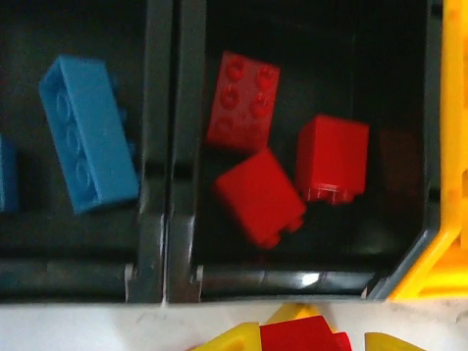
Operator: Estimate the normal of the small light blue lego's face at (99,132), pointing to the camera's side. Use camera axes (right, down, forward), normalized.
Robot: [0.54, -0.22, -0.81]
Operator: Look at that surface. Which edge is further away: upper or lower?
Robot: The upper edge.
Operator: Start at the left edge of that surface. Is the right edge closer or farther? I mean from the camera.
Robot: Farther.
